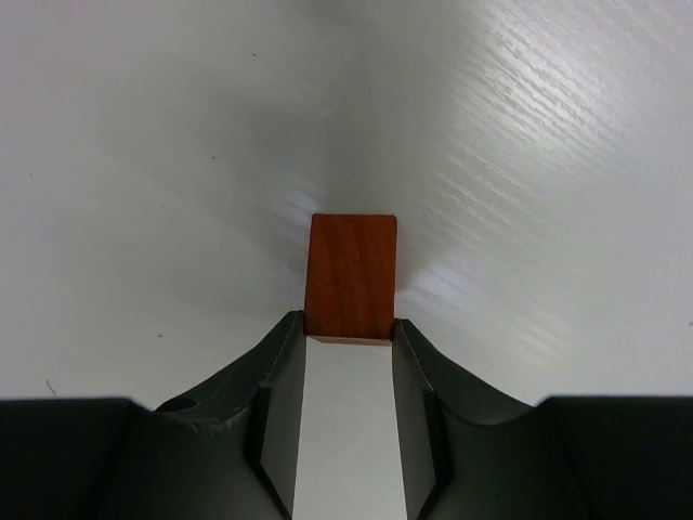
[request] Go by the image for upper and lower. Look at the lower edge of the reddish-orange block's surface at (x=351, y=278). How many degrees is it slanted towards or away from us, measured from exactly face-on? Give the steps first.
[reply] Normal (right, down, forward): [-0.05, -0.07, -1.00]
Result: 2° towards
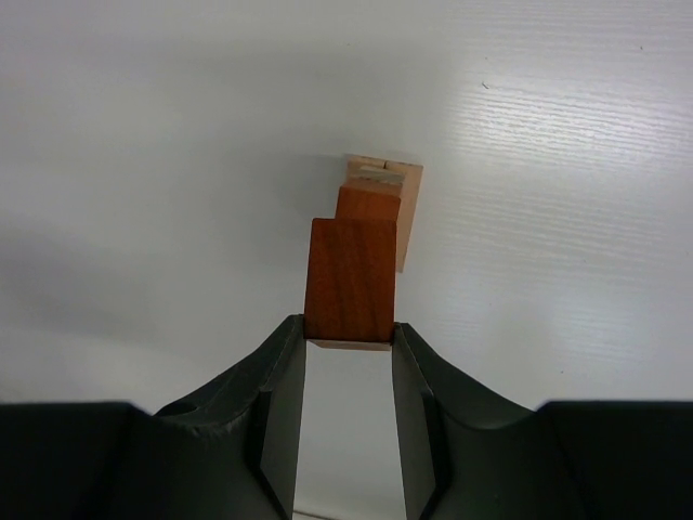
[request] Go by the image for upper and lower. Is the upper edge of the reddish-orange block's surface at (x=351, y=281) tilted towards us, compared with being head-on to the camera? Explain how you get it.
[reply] Normal (right, down, forward): [-0.05, -0.24, -0.97]
Result: no
